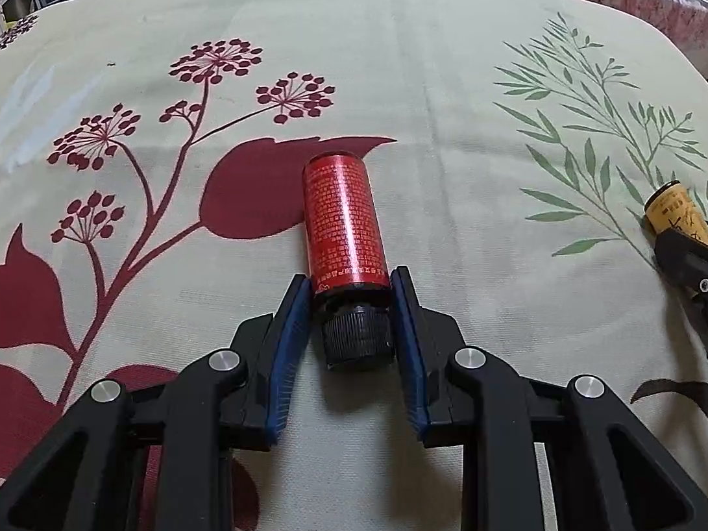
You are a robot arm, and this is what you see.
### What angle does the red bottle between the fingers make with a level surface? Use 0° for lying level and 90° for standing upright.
4°

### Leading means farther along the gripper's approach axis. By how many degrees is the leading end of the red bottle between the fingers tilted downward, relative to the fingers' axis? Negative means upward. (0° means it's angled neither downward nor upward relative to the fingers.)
-38

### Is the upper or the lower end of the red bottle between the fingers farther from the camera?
the upper end

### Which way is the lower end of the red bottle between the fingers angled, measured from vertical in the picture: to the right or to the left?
to the right

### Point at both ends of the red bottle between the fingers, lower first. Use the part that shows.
[360, 370] and [329, 153]

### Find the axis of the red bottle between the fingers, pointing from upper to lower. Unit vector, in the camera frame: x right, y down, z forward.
x=0.14, y=0.90, z=-0.42

